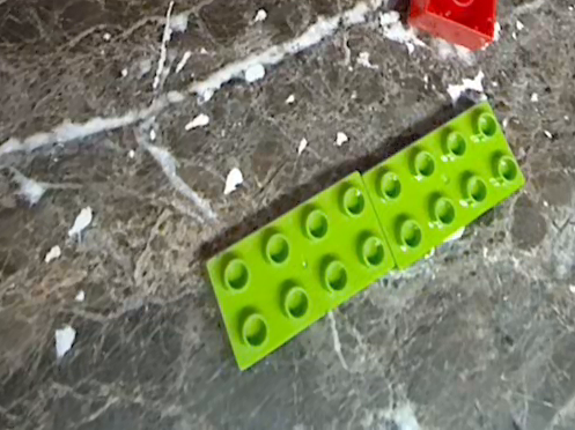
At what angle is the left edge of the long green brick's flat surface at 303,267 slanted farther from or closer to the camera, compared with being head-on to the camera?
16° closer
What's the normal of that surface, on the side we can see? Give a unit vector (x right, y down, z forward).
(0.26, -0.07, -0.96)
